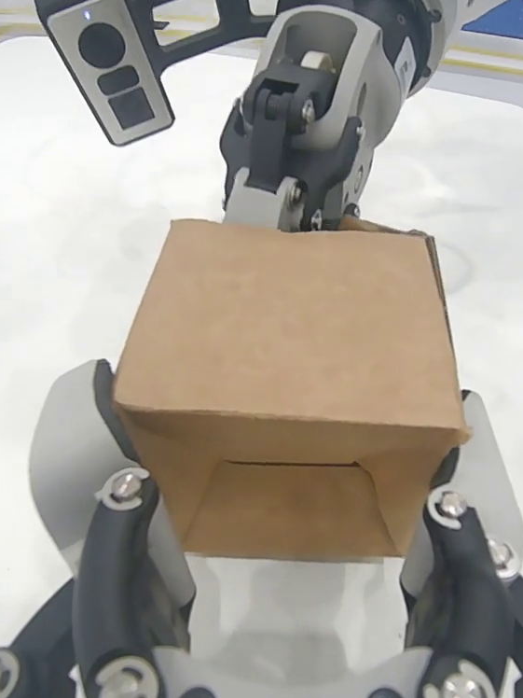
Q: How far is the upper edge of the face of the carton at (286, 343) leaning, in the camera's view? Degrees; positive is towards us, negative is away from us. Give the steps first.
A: Normal (right, down, forward): [-0.03, -0.70, -0.72]
Result: -45
